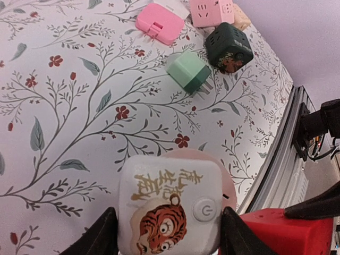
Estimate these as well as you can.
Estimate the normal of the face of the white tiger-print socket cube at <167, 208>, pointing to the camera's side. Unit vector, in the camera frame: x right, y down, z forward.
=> [0.28, -0.32, -0.90]
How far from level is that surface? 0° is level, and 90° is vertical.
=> 11°
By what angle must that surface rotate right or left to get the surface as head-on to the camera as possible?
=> turn it left by 16°
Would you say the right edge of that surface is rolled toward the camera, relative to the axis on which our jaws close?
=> nope
